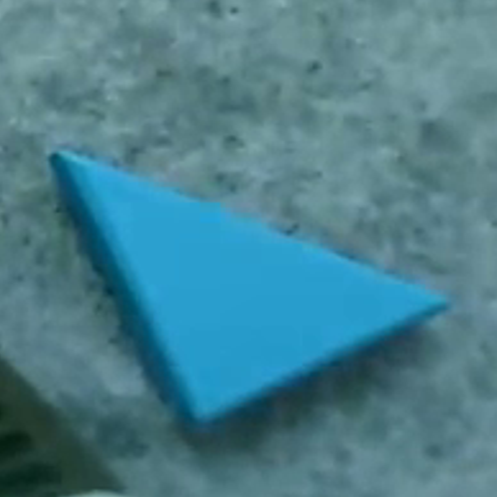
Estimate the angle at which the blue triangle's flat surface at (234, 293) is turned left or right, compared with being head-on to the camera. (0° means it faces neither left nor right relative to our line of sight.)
Right by 20 degrees.

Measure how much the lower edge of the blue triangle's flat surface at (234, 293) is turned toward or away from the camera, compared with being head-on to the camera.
Toward by 3 degrees.

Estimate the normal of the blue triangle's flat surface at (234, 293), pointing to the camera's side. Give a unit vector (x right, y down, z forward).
x=0.35, y=-0.09, z=-0.93

